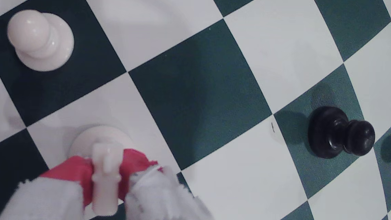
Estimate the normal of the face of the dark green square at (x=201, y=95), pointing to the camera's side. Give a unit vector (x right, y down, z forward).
[0.19, 0.04, -0.98]
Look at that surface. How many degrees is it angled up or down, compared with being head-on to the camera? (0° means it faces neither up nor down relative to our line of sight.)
0°
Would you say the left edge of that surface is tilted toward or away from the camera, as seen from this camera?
Toward the camera
